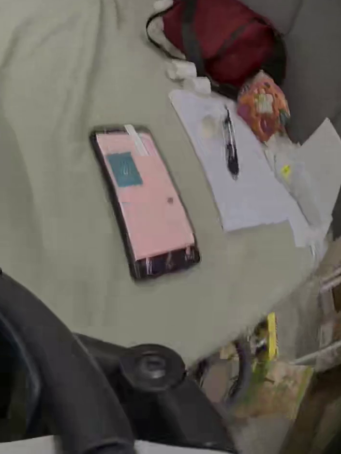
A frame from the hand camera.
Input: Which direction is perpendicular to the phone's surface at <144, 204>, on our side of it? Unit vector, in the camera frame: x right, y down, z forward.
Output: [0.53, -0.41, -0.74]
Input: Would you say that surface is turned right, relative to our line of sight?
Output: yes
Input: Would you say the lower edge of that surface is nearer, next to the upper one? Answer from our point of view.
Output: yes
